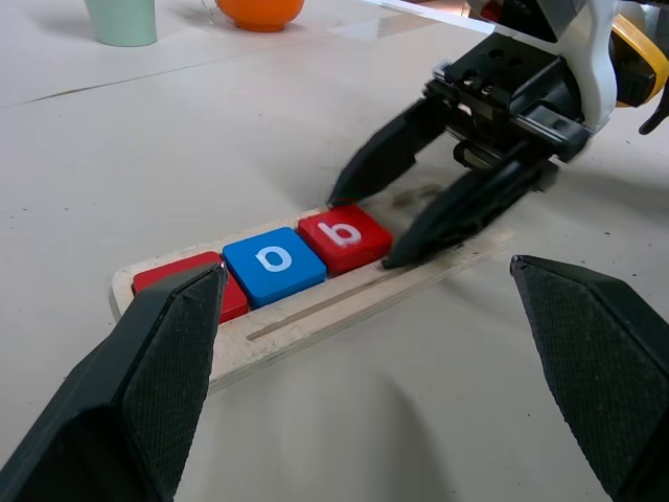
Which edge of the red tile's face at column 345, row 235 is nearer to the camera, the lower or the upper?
Lower
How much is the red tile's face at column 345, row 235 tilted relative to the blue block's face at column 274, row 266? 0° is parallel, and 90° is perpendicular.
2°
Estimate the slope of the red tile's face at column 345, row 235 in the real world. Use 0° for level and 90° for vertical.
2°
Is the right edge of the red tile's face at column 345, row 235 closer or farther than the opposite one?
Farther
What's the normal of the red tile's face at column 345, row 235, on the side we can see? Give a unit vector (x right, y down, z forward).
[0.13, -0.77, -0.63]
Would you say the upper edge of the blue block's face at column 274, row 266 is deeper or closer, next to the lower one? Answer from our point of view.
Deeper
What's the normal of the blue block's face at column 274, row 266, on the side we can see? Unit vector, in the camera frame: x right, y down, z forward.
[0.14, -0.75, -0.65]
